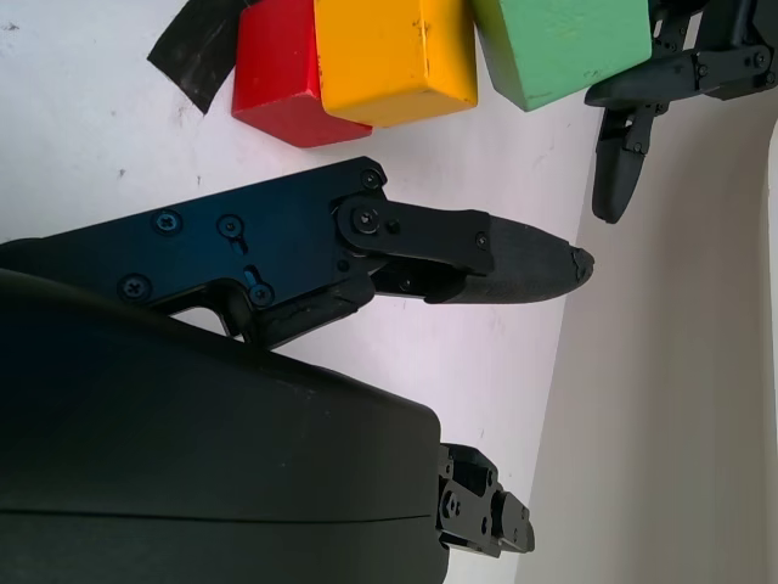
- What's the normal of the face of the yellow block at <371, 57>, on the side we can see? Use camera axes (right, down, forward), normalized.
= x=-0.54, y=0.13, z=-0.83
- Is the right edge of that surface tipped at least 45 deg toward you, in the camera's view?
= no
